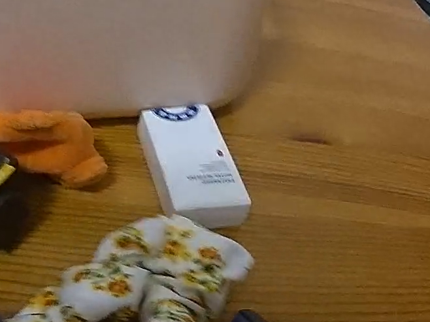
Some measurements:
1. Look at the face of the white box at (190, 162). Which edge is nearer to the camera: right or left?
Left
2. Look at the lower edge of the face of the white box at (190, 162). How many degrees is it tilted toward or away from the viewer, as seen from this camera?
Toward by 46°
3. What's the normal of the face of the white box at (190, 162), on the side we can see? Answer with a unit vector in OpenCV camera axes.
(0.15, -0.71, -0.68)
